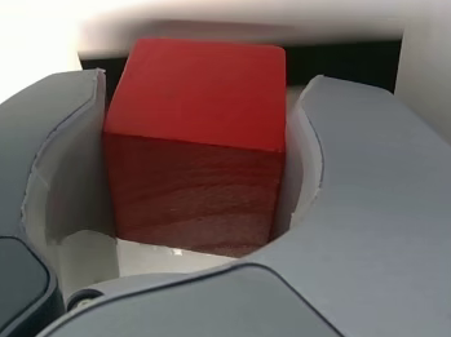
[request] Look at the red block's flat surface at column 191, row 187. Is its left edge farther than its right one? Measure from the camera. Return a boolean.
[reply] True
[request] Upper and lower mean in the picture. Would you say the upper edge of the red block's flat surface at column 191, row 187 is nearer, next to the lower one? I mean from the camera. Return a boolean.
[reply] True
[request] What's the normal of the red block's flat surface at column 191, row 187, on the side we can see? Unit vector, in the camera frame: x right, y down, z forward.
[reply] x=-0.07, y=0.64, z=-0.76
